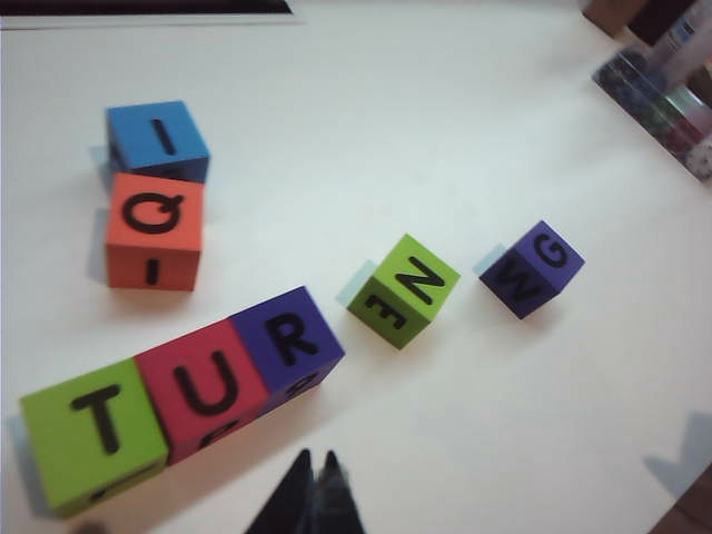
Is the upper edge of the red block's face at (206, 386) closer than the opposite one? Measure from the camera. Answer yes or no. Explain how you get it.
Normal (right, down, forward): [0.34, -0.50, -0.80]
Result: No.

